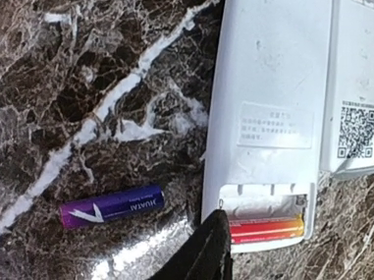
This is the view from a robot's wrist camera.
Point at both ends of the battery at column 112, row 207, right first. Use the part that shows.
column 163, row 194 and column 60, row 217
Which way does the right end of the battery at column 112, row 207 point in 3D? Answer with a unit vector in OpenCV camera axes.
[0.94, -0.22, 0.26]
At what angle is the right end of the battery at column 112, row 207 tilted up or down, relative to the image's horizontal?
up by 13°
